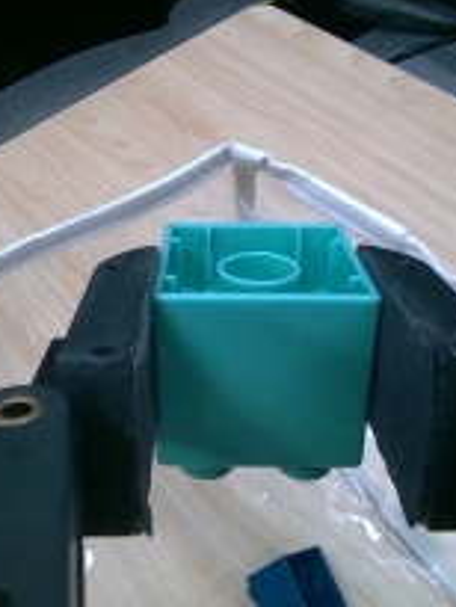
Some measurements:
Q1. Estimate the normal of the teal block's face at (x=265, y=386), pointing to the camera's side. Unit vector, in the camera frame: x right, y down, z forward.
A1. x=-0.01, y=0.39, z=-0.92

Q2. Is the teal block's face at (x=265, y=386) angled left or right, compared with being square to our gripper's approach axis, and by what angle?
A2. Left by 3°.

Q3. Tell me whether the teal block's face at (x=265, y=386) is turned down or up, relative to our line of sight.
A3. Down.

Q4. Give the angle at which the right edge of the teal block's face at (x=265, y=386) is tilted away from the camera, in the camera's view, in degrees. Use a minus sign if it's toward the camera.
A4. 3

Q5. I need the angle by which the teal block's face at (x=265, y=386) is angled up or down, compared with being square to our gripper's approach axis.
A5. 0°.

